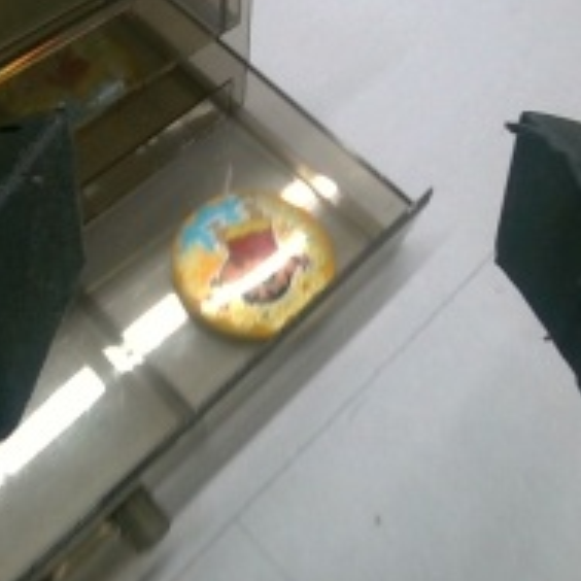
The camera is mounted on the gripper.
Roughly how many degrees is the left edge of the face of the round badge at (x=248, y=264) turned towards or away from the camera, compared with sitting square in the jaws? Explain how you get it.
Normal (right, down, forward): (0.08, -0.37, -0.93)
Line between the fingertips: (1.00, 0.00, 0.06)
Result: Towards the camera by 1 degree.
